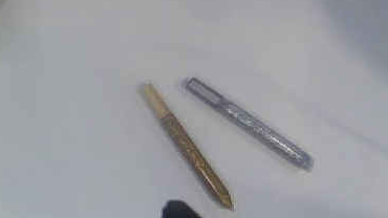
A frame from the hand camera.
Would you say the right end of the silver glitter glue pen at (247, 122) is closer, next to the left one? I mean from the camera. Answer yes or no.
No

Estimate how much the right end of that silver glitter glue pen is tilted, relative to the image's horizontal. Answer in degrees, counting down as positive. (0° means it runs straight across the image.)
35

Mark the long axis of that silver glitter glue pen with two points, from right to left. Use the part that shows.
(312, 167) and (187, 81)

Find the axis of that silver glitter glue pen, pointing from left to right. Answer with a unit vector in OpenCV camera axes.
x=0.80, y=0.58, z=0.12

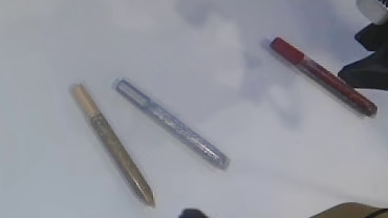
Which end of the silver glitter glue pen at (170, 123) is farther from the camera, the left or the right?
Right

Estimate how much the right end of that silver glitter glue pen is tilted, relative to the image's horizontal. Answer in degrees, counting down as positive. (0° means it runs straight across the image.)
37

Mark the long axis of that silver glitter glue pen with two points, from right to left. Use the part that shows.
(227, 165) and (116, 82)

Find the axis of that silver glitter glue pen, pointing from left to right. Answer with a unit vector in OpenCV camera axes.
x=0.78, y=0.60, z=0.19

